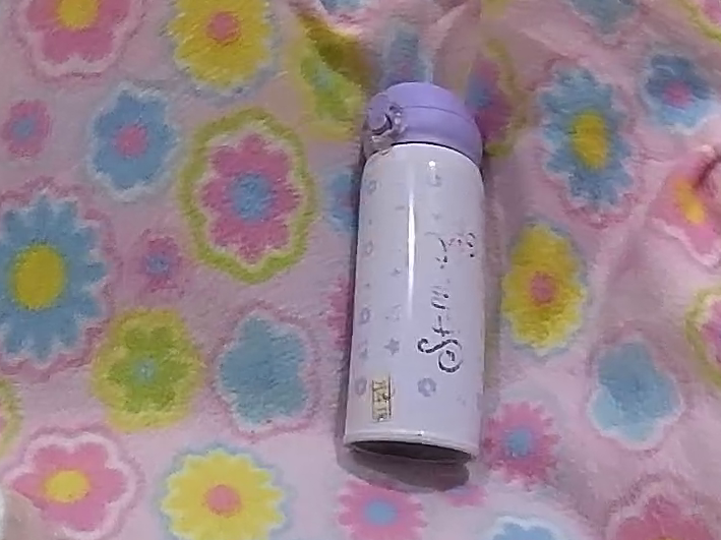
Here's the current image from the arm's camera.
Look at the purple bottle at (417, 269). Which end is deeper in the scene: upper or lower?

the upper end

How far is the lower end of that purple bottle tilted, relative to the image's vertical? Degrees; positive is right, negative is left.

-4

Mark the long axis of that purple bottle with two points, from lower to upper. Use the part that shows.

(401, 456) and (424, 83)

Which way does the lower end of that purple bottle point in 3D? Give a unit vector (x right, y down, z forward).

(-0.10, 0.91, -0.40)

